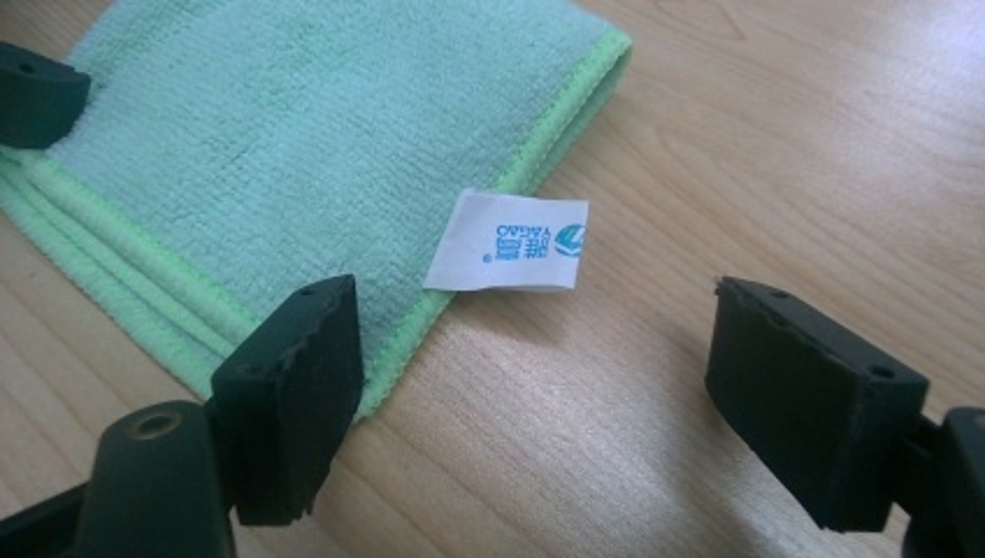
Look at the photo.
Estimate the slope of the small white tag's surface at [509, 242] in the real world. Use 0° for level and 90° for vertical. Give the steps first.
Normal (right, down, forward): (-0.15, -0.19, -0.97)
Up: (-0.02, -0.46, -0.89)
Result: 18°

